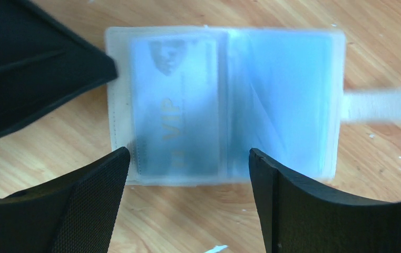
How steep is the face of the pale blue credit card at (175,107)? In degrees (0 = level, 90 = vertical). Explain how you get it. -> Normal (right, down, forward): (0.02, 0.14, -0.99)
Up: (0.07, 0.11, -0.99)
Result: 3°.
